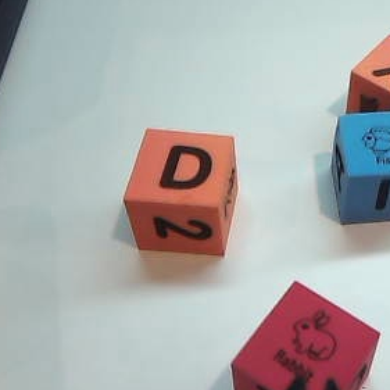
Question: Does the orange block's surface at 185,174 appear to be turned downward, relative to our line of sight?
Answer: No

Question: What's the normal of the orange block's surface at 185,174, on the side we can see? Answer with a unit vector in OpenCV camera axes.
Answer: x=-0.09, y=-0.59, z=-0.81

